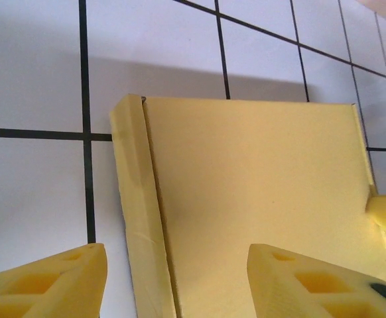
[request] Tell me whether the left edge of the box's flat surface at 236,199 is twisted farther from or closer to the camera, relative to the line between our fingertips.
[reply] Closer
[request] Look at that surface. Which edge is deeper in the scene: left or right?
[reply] Right
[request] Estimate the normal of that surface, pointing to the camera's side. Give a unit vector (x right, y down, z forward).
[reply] x=0.56, y=-0.17, z=-0.81
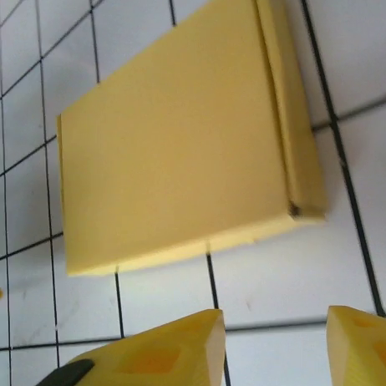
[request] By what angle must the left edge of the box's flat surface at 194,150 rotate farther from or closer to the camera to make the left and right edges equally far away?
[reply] Turn it 44 degrees closer to the camera
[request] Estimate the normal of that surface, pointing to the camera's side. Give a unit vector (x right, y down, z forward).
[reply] x=-0.69, y=-0.11, z=-0.71
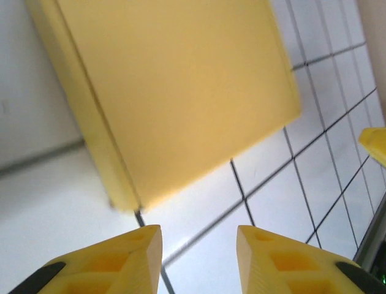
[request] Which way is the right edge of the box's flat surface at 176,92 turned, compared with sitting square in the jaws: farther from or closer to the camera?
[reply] Farther
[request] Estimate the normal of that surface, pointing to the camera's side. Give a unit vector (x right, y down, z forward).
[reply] x=0.61, y=-0.10, z=-0.79
